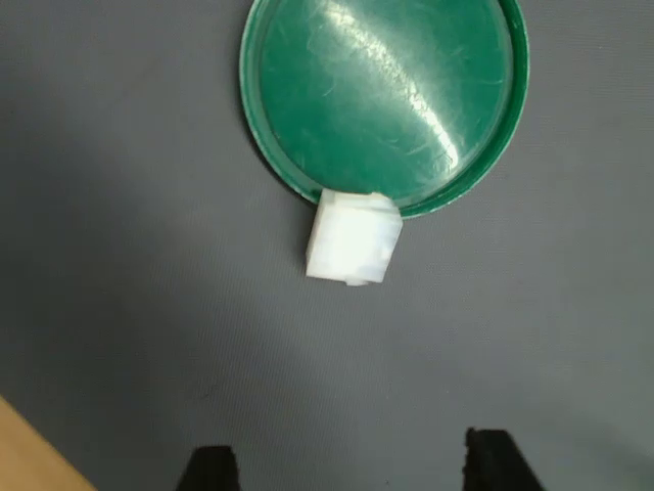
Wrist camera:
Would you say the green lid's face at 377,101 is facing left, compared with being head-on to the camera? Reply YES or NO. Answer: NO
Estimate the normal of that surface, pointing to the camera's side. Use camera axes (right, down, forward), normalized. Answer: x=0.14, y=0.15, z=-0.98
